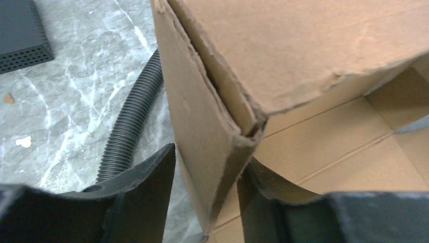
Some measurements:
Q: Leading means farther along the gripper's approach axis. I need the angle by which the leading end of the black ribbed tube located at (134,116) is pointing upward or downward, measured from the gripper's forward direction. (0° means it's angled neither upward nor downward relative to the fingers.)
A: 16 degrees up
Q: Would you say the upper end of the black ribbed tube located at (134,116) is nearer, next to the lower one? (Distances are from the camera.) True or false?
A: False
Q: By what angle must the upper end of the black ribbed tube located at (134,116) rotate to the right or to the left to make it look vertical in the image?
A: Turn it 24 degrees left
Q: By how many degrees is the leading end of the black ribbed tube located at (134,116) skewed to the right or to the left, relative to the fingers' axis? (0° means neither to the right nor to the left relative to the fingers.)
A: 14 degrees right
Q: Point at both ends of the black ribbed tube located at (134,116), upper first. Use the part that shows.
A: (162,52) and (104,185)
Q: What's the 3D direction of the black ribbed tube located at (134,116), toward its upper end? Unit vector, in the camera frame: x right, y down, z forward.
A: [0.25, -0.89, 0.39]
